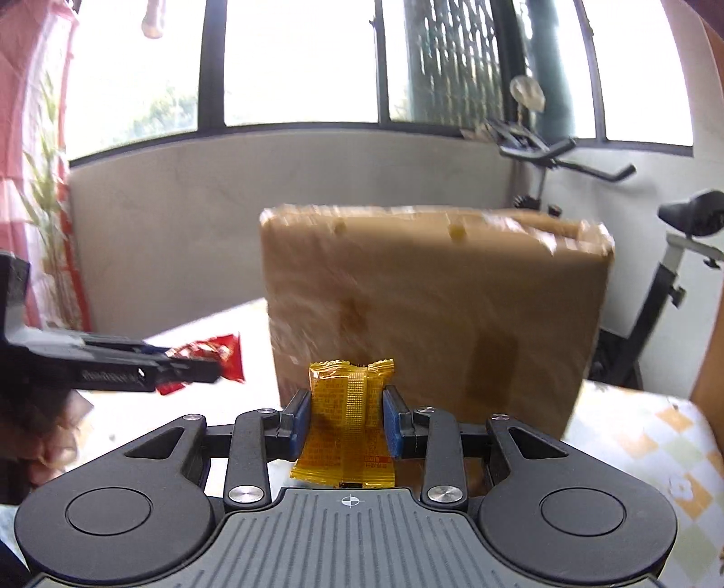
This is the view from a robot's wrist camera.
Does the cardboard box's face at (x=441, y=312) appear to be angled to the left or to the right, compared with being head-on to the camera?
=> To the left
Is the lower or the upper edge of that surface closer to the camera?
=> The upper edge
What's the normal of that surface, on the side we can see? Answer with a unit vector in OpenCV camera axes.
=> [-0.59, 0.26, -0.76]
